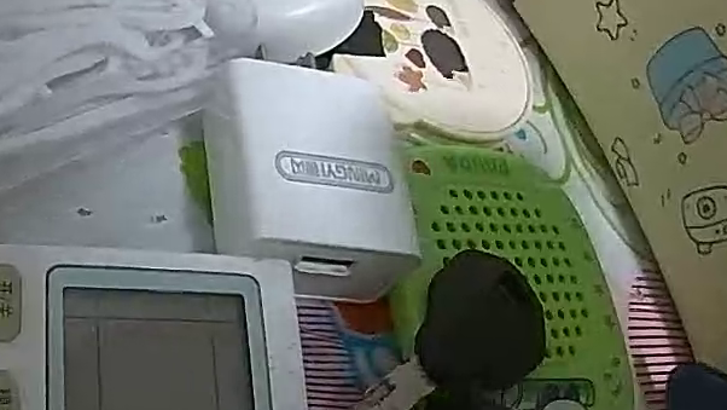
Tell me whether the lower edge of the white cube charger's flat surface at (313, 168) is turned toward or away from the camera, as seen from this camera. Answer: Toward
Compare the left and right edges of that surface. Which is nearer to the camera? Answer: Left
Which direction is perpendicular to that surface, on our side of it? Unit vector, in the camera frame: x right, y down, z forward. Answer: [0.44, -0.49, -0.75]
